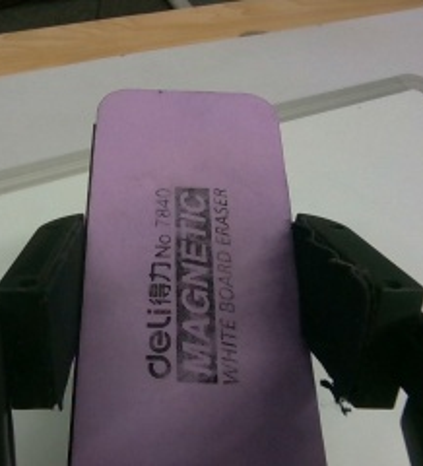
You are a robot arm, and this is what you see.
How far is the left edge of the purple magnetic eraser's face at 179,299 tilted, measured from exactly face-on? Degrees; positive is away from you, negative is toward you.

-6

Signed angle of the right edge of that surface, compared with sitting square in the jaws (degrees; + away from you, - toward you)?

2

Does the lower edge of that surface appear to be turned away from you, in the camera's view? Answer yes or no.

No

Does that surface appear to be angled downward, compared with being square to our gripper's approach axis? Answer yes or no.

No

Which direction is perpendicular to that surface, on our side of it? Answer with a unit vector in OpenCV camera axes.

[0.17, -0.41, -0.90]

